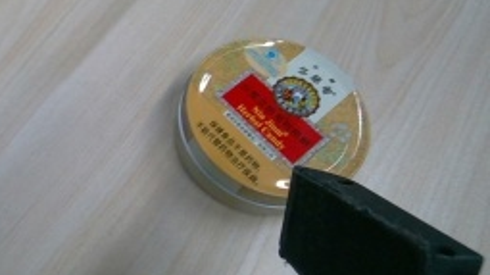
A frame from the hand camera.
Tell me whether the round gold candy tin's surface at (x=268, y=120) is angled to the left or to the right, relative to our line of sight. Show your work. Normal (right, down, forward): (0.35, -0.44, -0.83)
Result: right
